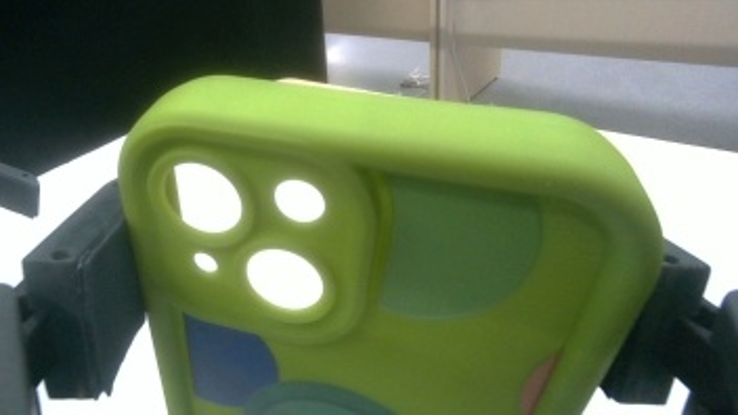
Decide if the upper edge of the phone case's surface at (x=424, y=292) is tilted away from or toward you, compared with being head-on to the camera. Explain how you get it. Normal (right, down, forward): (-0.09, 0.51, -0.85)
Result: toward
